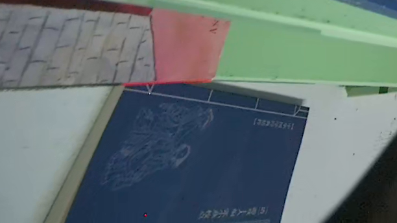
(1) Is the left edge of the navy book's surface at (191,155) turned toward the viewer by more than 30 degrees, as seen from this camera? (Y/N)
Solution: Y
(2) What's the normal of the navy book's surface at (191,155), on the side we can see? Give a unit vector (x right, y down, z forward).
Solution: [0.67, 0.02, -0.74]
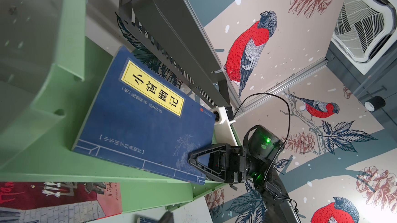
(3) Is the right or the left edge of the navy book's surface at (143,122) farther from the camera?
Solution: right
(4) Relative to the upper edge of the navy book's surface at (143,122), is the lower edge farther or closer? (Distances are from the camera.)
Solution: closer
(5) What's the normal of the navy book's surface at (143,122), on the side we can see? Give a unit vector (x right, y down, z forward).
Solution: [0.70, -0.18, -0.69]
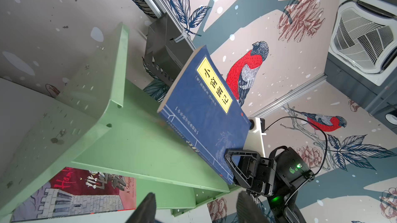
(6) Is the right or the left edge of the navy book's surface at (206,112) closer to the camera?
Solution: left
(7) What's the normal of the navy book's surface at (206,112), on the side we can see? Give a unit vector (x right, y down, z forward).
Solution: [0.69, -0.05, -0.73]
